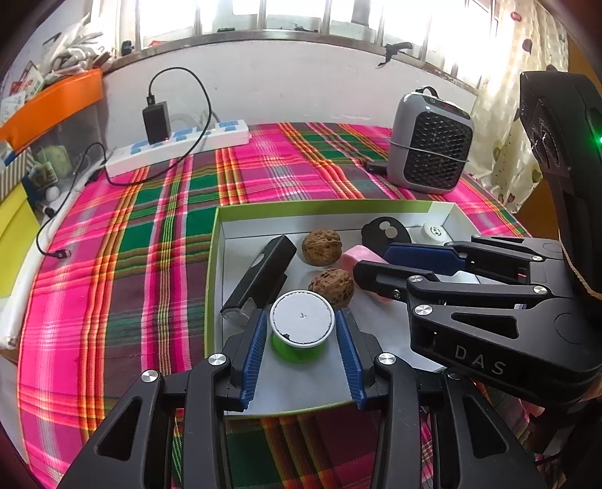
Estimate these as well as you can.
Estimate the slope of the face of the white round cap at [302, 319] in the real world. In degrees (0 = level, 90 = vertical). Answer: 2 deg
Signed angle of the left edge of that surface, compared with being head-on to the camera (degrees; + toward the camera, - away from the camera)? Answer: 6
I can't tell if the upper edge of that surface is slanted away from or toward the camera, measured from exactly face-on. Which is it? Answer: away
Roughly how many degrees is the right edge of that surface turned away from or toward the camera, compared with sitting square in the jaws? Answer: 5 deg away
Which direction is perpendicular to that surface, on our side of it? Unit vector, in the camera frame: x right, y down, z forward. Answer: (0.10, -0.68, -0.73)
